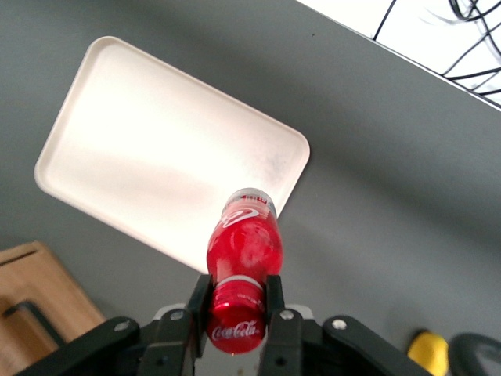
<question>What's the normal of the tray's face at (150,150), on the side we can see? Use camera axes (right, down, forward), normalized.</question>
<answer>(-0.03, 0.08, -1.00)</answer>
